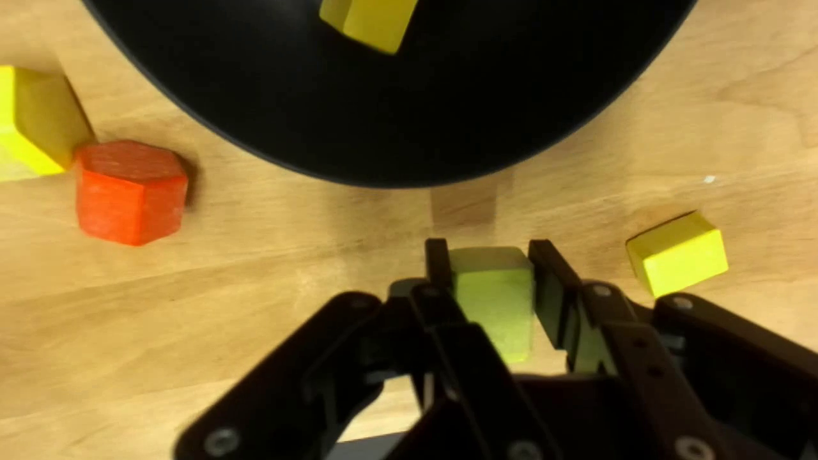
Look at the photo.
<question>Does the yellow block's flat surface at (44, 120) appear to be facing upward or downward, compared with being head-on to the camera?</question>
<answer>up</answer>
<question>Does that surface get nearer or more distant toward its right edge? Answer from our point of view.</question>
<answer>more distant</answer>
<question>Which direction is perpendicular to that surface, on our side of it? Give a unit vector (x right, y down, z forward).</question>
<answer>[0.99, -0.12, 0.02]</answer>
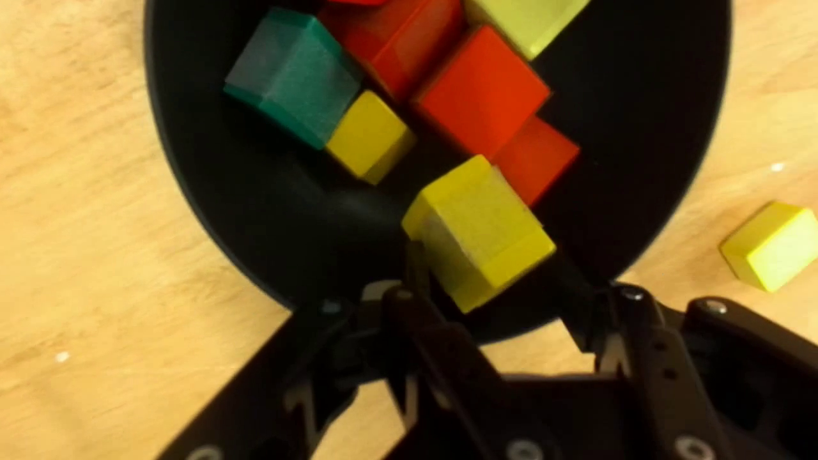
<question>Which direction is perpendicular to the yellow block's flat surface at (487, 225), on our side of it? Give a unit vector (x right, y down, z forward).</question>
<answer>[0.07, -0.37, -0.92]</answer>
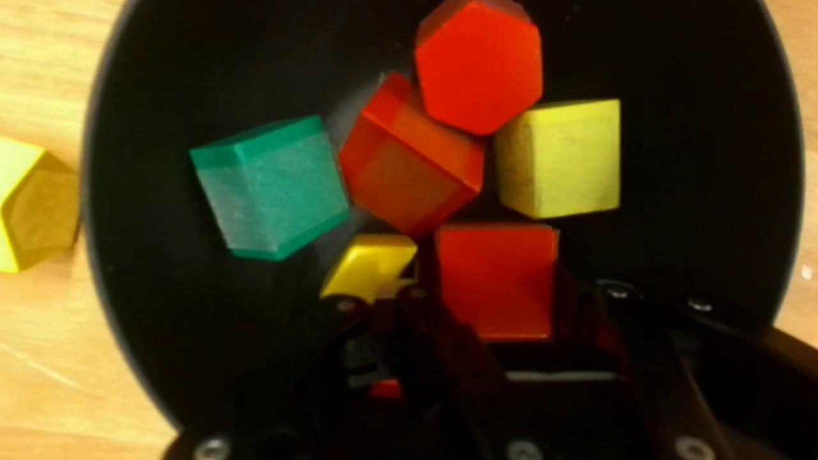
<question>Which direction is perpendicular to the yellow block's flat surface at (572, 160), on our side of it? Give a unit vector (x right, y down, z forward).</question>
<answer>[0.06, 0.19, -0.98]</answer>
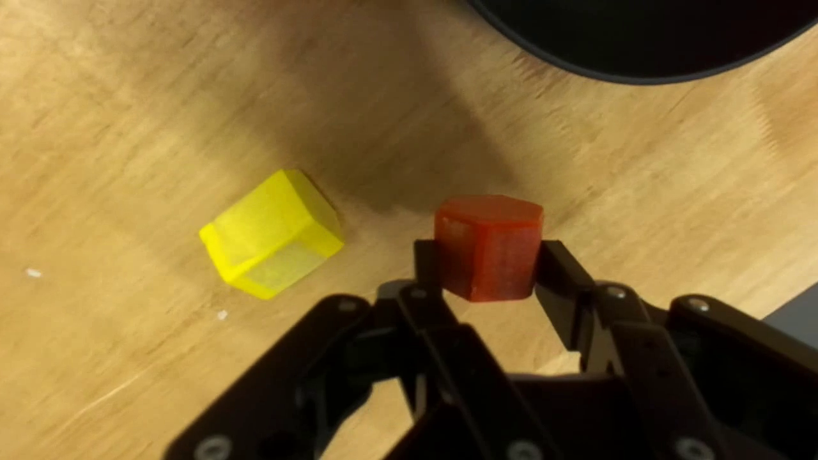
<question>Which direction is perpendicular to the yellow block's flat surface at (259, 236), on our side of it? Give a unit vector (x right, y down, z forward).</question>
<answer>[-0.18, -0.16, -0.97]</answer>
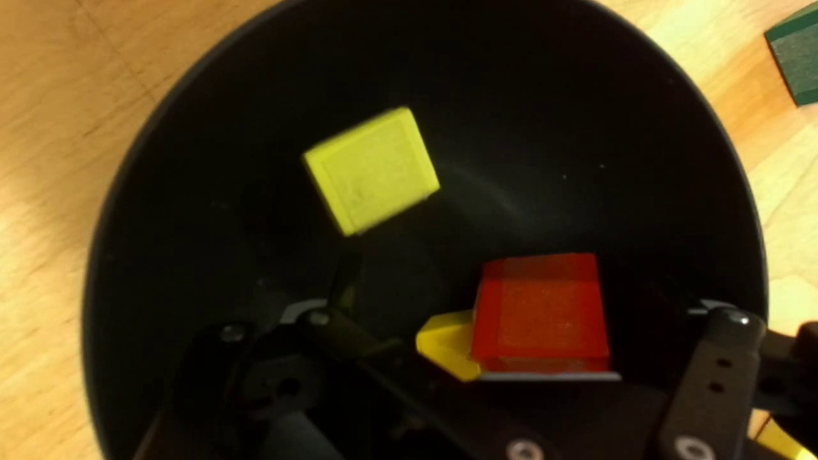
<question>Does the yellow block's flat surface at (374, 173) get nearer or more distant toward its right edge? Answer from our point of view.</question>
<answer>more distant</answer>
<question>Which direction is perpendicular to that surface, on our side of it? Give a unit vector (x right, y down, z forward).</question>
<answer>[0.26, 0.18, -0.95]</answer>
